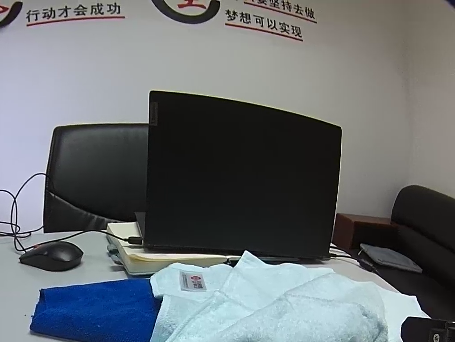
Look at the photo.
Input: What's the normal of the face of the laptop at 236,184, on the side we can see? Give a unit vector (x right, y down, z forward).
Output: [0.33, 0.06, -0.94]
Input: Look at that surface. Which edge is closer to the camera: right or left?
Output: left
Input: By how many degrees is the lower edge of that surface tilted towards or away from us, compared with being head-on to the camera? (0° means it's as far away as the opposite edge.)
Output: 6° away
